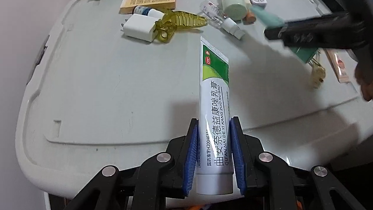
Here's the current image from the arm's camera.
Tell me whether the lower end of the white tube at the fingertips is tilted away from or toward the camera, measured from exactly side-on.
Toward the camera
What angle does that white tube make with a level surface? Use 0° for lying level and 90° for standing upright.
2°
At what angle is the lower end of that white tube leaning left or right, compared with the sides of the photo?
Right by 1°
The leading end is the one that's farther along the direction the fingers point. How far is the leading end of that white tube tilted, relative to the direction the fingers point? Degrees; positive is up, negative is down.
44
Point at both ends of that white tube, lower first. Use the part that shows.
(215, 194) and (213, 37)
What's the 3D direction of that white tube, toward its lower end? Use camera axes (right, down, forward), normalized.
(-0.05, 0.92, -0.39)
